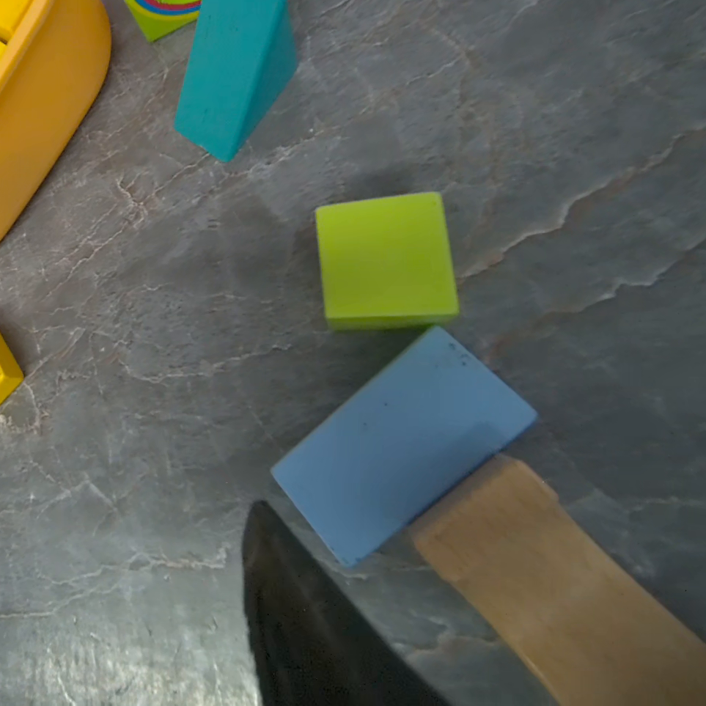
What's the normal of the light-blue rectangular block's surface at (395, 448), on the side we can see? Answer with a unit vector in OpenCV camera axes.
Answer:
[0.00, -0.07, -1.00]
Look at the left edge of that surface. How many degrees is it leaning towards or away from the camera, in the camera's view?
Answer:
Towards by 3°.
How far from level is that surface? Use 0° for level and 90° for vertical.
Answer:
1°.
